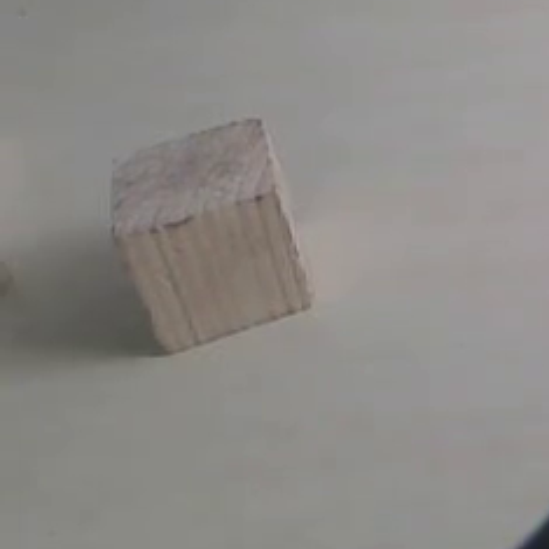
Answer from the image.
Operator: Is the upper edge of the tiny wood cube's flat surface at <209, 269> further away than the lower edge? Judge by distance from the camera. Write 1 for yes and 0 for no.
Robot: 0
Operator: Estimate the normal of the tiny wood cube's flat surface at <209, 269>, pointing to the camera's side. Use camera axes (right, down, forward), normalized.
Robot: [0.09, 0.61, -0.79]
